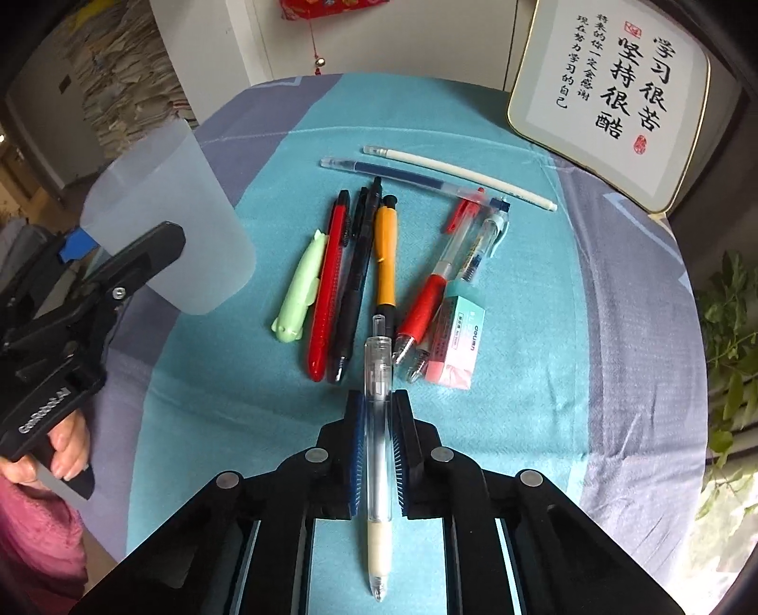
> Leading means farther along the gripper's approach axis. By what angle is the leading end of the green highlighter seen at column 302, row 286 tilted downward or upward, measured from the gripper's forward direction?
upward by 52 degrees
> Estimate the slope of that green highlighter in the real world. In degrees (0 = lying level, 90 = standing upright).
1 degree
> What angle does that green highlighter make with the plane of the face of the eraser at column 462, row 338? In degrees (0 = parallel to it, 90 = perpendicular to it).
13 degrees
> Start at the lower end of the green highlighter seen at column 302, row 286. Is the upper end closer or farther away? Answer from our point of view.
farther away
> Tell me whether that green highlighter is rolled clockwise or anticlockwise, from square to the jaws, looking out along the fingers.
clockwise
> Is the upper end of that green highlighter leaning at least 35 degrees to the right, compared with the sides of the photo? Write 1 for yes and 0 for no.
0
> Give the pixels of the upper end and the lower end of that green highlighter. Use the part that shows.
column 323, row 231 and column 283, row 342
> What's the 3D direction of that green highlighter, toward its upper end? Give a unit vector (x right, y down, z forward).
x=0.19, y=-0.88, z=0.44
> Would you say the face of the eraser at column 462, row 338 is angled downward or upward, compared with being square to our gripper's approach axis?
upward
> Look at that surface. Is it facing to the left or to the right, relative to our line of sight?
to the right
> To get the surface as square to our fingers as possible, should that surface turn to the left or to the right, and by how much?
turn it to the left by 26 degrees
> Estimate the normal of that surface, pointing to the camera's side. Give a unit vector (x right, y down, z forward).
x=0.43, y=-0.10, z=-0.90
